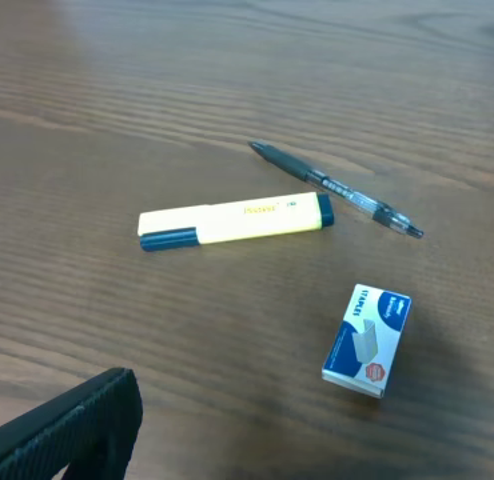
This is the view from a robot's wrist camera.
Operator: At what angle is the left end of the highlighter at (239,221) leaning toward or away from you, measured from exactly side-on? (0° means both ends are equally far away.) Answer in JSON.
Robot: {"direction": "away", "degrees": 3}
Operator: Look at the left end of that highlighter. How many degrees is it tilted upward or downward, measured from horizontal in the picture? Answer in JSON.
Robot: {"direction": "down", "degrees": 7}
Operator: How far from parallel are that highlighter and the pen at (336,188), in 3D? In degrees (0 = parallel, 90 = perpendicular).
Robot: 47°
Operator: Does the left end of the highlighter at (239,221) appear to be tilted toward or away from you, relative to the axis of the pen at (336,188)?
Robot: toward
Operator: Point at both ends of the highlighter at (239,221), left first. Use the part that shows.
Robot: (138,234) and (332,209)
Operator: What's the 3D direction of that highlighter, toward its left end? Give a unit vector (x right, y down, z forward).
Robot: (-0.99, 0.13, 0.05)
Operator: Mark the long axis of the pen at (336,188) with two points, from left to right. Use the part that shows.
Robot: (248,142) and (423,234)
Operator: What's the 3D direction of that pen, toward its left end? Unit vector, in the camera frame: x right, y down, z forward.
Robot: (-0.72, -0.47, 0.51)
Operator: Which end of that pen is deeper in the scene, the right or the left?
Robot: left
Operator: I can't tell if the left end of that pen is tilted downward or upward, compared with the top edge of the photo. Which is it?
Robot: up
